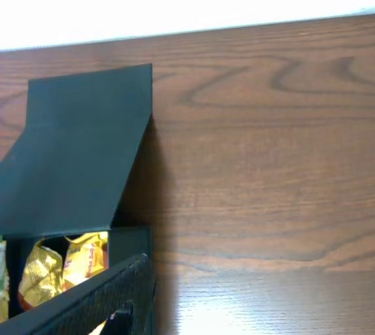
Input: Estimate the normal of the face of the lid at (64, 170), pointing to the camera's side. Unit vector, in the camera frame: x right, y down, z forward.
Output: x=-0.38, y=-0.59, z=-0.71
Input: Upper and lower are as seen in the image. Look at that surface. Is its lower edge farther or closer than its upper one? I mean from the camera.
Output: Closer
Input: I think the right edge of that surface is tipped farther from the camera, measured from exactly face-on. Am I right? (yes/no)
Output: No
